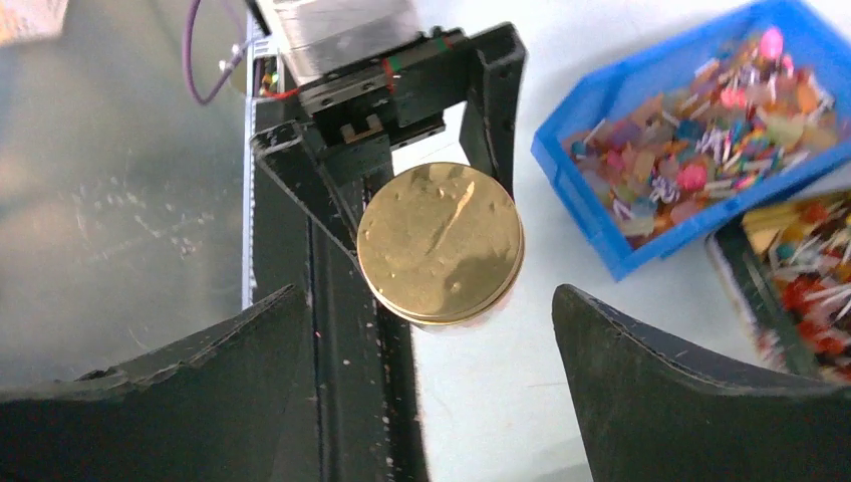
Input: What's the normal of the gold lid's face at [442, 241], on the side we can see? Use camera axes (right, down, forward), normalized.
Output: [-0.14, -0.38, -0.92]
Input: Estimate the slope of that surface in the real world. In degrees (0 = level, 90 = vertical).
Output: 4°
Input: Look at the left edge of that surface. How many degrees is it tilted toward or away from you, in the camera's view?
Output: 7° away
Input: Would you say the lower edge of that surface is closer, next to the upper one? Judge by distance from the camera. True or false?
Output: true
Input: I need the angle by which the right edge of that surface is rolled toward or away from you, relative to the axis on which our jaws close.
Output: 7° toward
